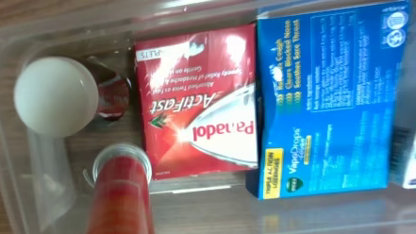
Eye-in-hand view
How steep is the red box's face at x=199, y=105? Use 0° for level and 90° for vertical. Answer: 2 degrees
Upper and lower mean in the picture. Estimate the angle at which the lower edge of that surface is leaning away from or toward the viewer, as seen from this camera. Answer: away from the viewer by 5 degrees
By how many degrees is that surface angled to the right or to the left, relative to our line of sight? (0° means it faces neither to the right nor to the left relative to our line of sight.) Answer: to the right by 13 degrees
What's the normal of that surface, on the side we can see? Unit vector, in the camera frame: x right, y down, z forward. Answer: (0.25, 0.13, -0.96)
